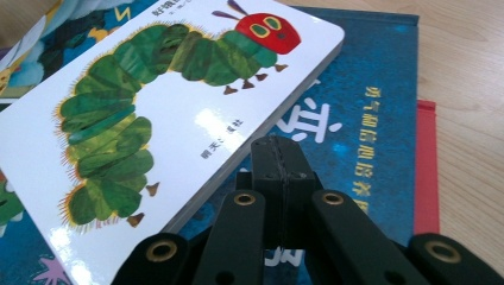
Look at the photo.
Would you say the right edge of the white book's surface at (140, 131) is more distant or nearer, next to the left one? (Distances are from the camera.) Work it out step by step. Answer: Normal (right, down, forward): [-0.12, -0.48, -0.87]
Result: nearer
